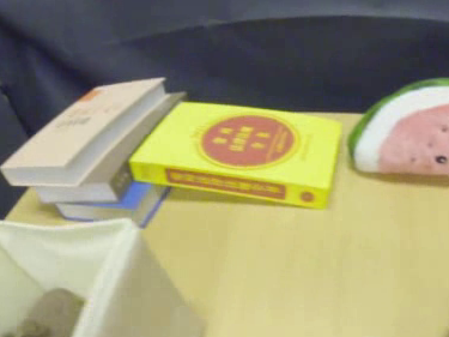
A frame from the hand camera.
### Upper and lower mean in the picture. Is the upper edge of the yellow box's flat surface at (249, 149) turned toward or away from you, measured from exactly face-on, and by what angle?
away by 54°

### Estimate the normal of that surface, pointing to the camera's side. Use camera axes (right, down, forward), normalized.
(-0.05, -0.77, -0.64)

